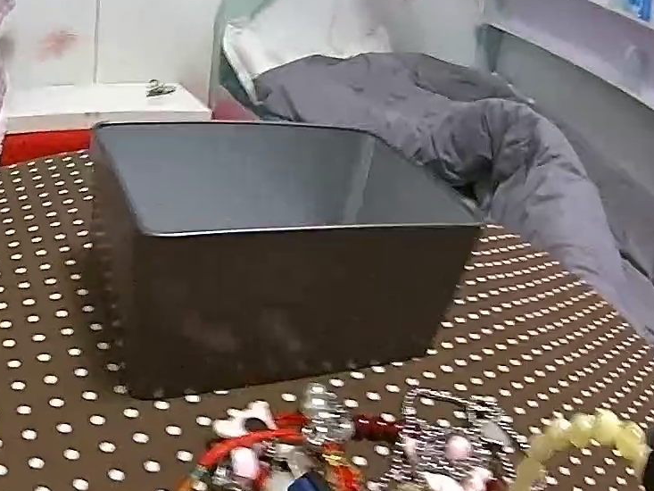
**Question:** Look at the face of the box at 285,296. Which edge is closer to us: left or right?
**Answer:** the left edge

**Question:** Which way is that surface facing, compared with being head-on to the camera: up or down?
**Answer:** down

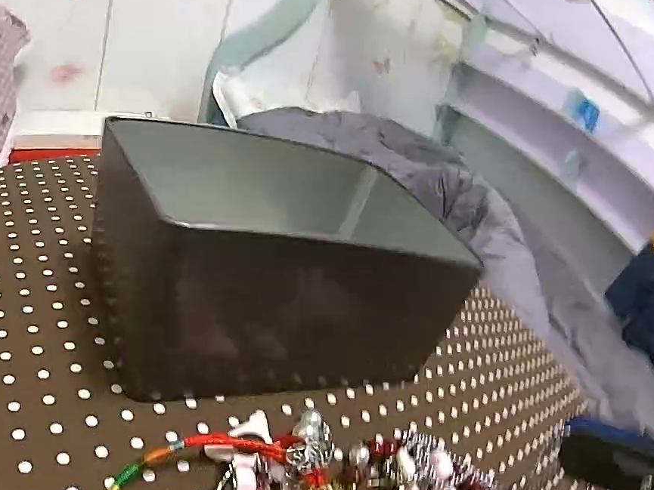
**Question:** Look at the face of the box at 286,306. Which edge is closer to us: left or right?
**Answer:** the left edge

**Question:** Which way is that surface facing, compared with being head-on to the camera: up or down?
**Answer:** down

